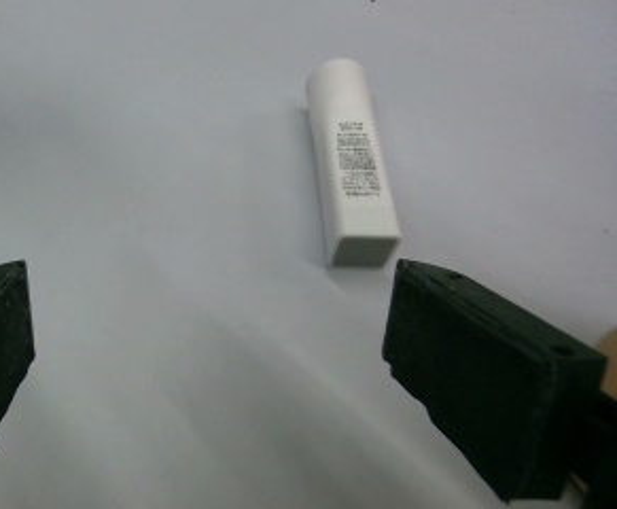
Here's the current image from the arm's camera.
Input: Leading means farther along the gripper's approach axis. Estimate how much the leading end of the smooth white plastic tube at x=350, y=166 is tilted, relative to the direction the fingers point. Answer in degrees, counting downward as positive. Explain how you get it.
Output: Ends: upper x=334, y=59; lower x=365, y=267
Axis, lower to upper (right, down, forward): (-0.06, -0.84, 0.54)
Fingers: (-0.28, -0.31, 0.91)
Result: -40
